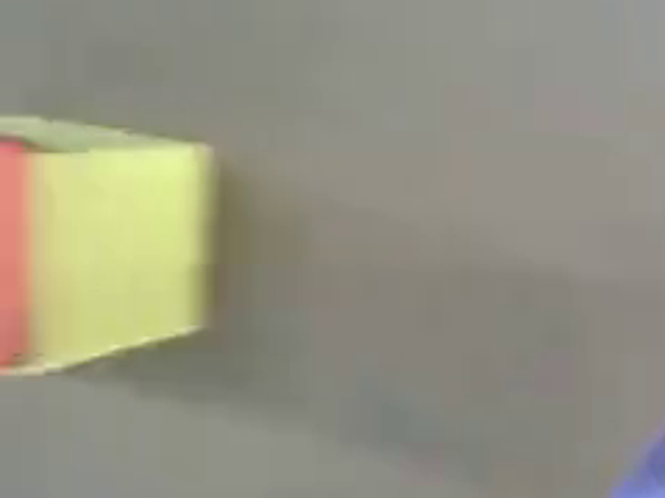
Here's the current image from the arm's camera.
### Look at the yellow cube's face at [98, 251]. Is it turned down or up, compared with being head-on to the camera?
Down

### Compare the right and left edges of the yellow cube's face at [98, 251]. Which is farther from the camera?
The right edge

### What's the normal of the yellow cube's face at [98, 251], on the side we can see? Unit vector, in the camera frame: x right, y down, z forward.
(0.79, 0.12, -0.59)

